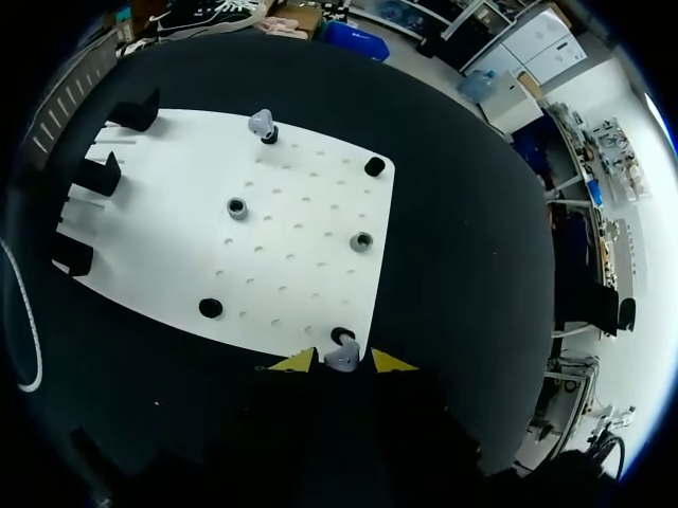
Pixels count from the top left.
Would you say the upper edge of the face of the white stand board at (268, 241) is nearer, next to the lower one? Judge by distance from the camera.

nope

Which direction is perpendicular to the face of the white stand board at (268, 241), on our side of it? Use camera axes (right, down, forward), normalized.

[0.29, -0.17, -0.94]

